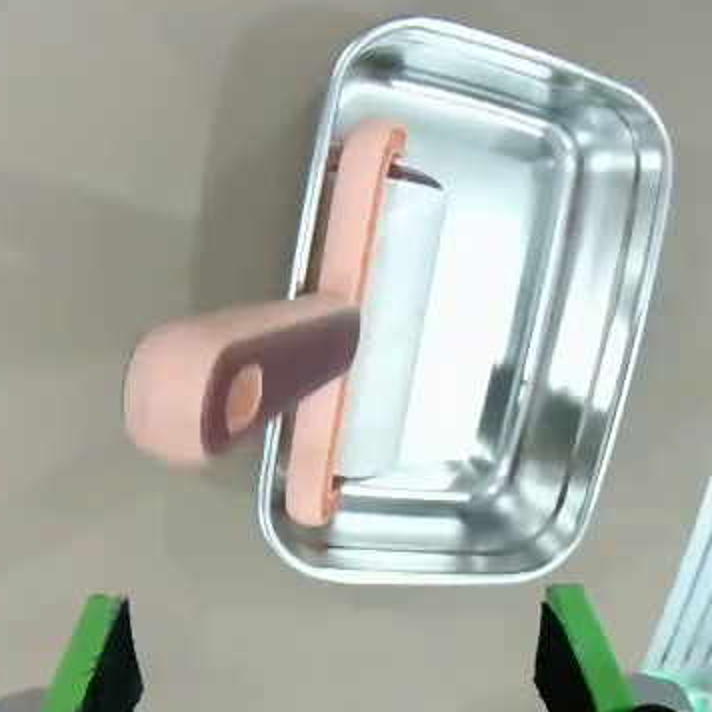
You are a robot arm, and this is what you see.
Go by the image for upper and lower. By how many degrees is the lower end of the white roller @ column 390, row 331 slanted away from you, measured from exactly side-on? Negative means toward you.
7
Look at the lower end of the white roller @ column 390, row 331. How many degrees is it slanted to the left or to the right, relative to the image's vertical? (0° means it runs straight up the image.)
left by 10 deg
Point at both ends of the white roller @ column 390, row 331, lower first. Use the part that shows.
column 362, row 480 and column 416, row 182
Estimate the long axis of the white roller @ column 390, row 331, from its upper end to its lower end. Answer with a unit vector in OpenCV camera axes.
(-0.17, 0.97, 0.15)
